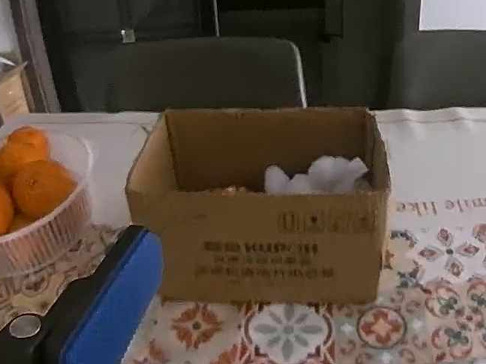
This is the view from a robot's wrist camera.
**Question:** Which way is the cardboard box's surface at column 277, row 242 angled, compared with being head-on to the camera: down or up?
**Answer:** Down

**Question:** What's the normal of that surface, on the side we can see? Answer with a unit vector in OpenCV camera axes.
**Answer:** [-0.13, 0.62, -0.78]

